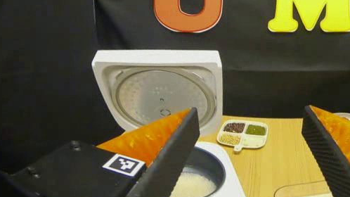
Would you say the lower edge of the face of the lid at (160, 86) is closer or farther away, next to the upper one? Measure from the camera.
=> Farther away.
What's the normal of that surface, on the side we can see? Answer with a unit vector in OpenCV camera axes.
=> [-0.02, 0.71, -0.70]
